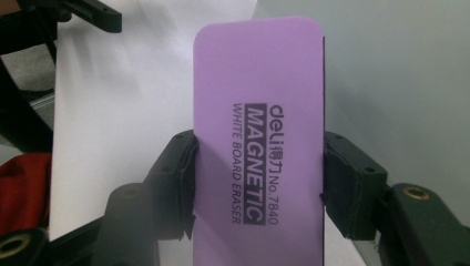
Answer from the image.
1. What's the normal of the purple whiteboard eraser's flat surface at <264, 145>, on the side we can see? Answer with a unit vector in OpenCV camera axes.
x=-0.18, y=-0.03, z=-0.98
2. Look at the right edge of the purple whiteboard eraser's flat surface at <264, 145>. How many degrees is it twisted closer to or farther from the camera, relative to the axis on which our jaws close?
11° closer
